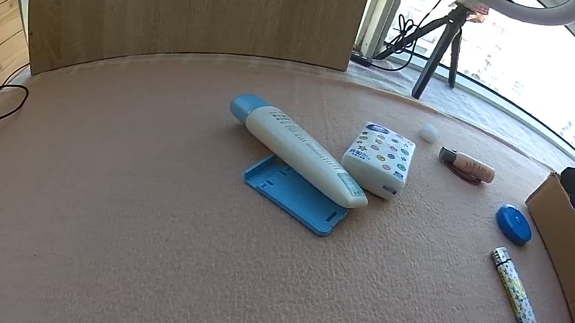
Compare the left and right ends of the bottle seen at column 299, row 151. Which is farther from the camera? the left end
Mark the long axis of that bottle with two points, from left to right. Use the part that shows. column 235, row 98 and column 361, row 209
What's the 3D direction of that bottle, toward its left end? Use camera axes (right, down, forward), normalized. [-0.63, -0.60, 0.50]
